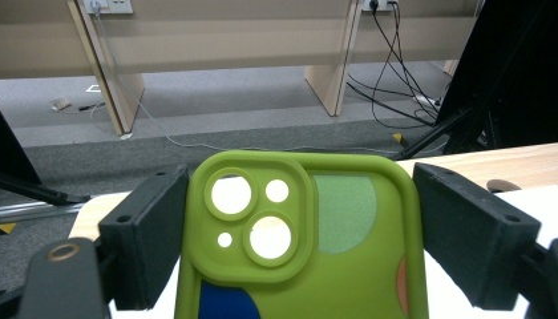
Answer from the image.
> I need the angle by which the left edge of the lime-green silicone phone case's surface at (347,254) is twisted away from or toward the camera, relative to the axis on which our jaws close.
1 deg toward
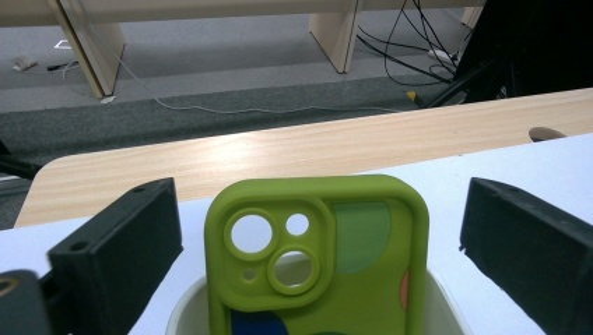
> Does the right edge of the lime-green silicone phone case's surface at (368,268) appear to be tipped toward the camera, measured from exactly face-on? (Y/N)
N
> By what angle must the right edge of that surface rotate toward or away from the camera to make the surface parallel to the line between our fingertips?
Turn it 8 deg toward the camera
